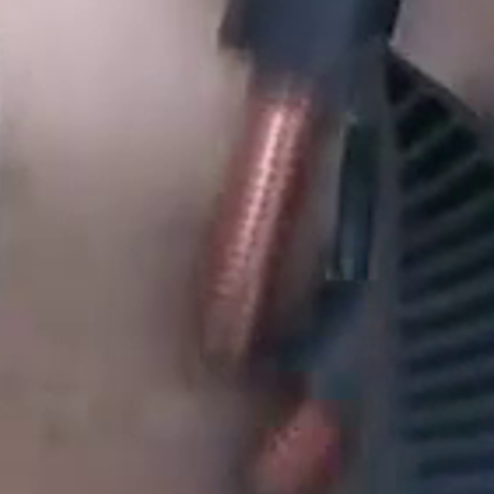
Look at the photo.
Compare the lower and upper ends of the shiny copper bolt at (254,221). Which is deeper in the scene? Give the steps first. Ends: upper (288,80); lower (218,368)
Axis, lower to upper (right, down, forward): x=0.24, y=-0.92, z=-0.30
Result: the lower end
